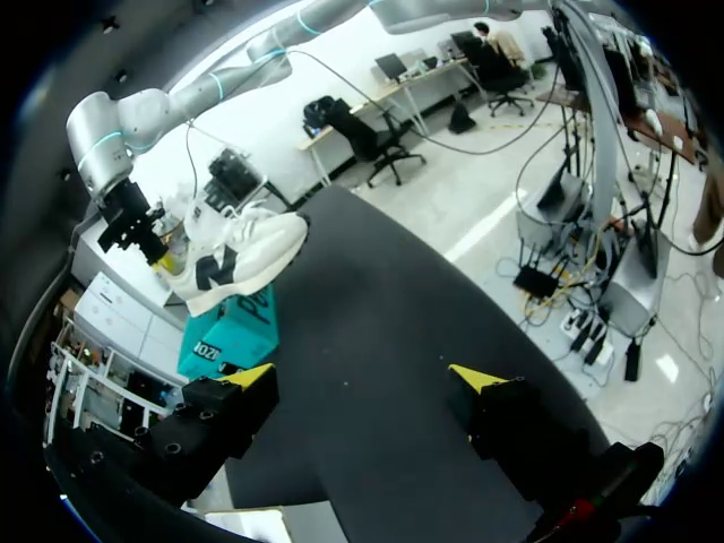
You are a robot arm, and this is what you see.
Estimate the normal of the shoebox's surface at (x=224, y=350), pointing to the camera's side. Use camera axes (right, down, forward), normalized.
x=0.37, y=0.52, z=-0.77
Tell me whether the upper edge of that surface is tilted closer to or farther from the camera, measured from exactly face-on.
closer
